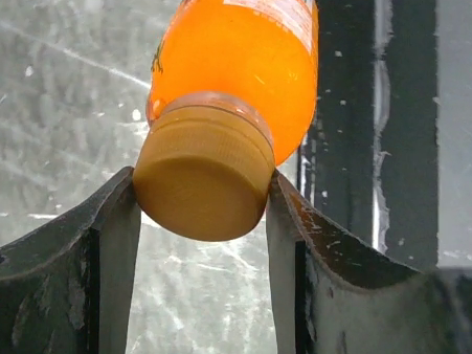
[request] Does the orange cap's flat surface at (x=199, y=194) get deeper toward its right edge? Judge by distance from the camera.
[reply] no
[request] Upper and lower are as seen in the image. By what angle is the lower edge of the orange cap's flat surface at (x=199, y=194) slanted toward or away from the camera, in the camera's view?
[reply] 48° away
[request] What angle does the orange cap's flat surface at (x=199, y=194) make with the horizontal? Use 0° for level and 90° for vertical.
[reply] 44°
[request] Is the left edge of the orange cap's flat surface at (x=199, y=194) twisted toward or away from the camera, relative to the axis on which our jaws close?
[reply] away
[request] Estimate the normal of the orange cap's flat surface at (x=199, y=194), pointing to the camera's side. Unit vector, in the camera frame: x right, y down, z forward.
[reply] x=-0.15, y=0.71, z=-0.69
